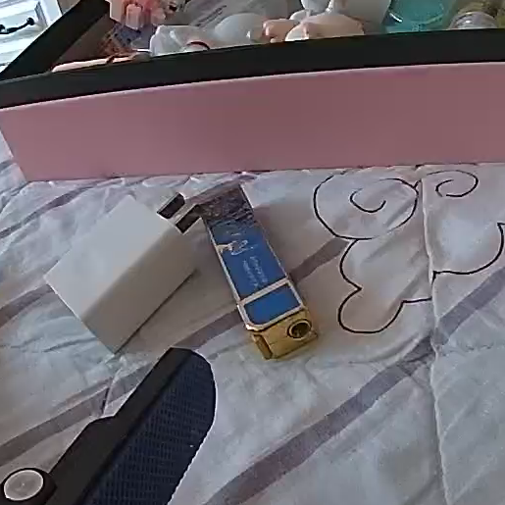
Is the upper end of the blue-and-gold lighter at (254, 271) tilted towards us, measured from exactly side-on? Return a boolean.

false

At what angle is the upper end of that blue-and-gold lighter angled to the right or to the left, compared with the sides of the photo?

left by 25 degrees

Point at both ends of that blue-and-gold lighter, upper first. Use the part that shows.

(217, 190) and (294, 351)

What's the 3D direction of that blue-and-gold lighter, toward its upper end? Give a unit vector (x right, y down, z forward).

x=-0.29, y=-0.59, z=0.75

